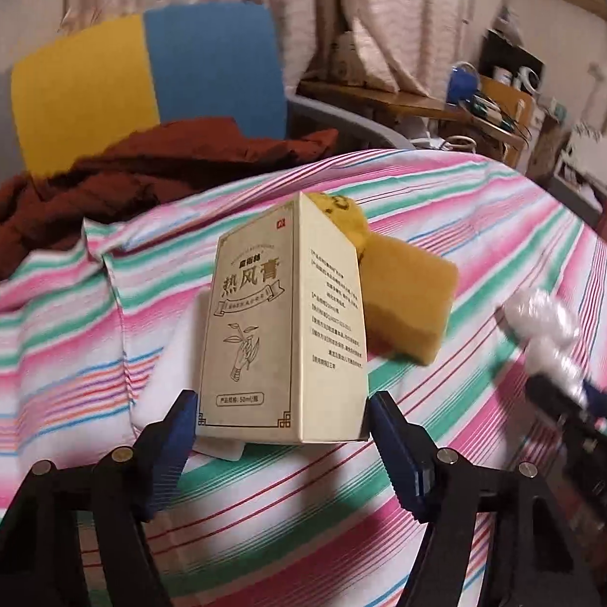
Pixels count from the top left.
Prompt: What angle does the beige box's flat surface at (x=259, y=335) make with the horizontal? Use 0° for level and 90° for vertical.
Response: 39 degrees

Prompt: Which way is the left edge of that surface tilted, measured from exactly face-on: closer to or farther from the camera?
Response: Farther

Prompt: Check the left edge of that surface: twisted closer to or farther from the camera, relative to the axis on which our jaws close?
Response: Farther

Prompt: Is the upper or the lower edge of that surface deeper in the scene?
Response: Upper

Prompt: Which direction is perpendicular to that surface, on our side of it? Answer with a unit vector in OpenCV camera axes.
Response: [-0.53, -0.37, -0.76]

